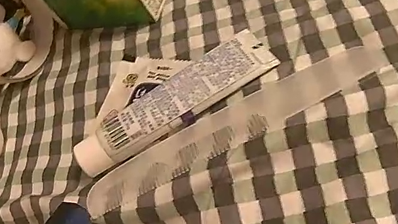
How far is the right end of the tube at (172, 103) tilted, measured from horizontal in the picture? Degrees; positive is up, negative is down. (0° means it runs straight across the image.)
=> 34
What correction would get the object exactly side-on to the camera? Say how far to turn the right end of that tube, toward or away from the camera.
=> turn it 4° toward the camera
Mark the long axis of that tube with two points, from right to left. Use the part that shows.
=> (267, 41) and (79, 166)
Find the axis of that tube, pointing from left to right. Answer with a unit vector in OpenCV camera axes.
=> x=0.83, y=-0.55, z=0.11
